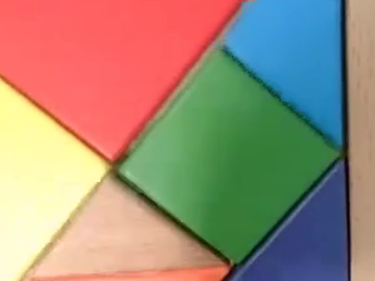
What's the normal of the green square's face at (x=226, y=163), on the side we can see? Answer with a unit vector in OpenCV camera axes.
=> [-0.12, 0.19, -0.97]
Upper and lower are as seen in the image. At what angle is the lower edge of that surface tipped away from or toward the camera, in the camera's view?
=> away from the camera by 13°
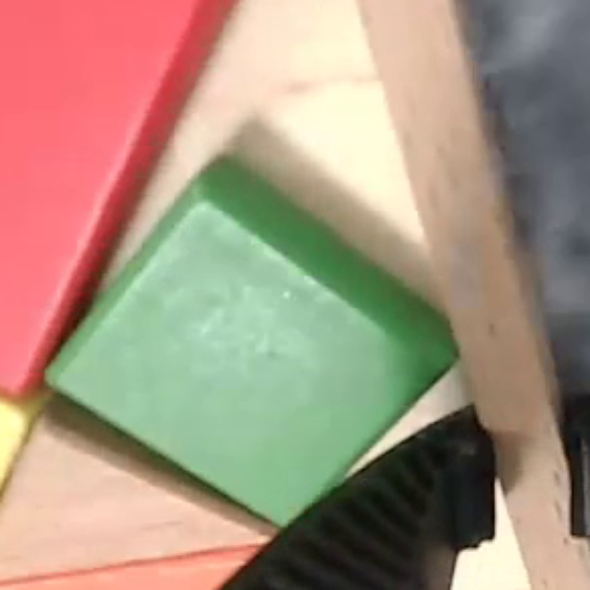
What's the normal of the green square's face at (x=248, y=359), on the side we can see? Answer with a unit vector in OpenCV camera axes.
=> [-0.29, 0.48, -0.83]
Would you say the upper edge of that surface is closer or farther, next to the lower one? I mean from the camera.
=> closer
